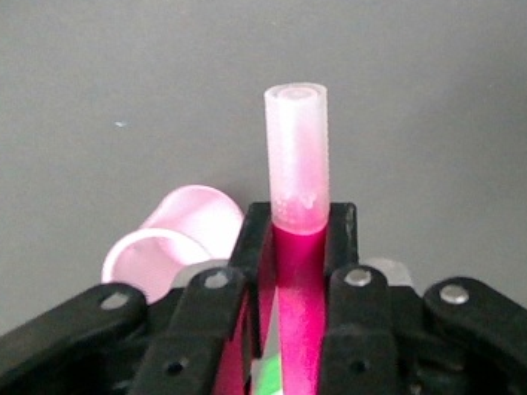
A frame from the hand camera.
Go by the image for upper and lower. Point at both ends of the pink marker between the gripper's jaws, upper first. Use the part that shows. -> (295,84) and (304,394)
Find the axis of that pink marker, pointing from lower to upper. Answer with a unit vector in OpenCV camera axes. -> [-0.05, -0.91, -0.41]
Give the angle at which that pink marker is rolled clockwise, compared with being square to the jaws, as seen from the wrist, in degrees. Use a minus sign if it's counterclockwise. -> 0
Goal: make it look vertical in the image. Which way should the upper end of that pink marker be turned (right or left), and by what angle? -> turn it 2° right
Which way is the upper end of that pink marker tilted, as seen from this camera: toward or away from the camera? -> toward the camera
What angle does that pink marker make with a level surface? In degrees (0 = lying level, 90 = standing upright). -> 1°
